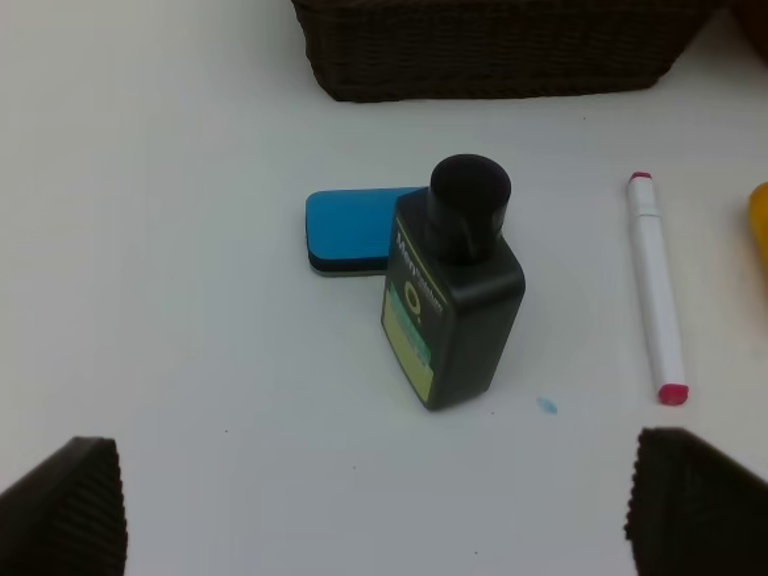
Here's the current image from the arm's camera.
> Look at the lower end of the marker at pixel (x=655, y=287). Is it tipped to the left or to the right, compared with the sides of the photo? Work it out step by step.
Ends: lower (x=672, y=405); upper (x=638, y=171)
Result: to the right
